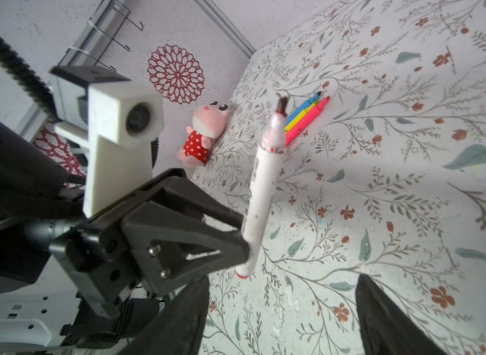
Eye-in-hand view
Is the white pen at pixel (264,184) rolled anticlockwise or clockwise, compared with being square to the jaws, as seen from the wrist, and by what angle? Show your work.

Ends: lower (244,278); upper (282,96)
Axis, upper to lower (right, down, forward): (-0.13, 0.84, 0.53)
Fingers: (0.16, -0.47, 0.87)
Result: 13° clockwise.

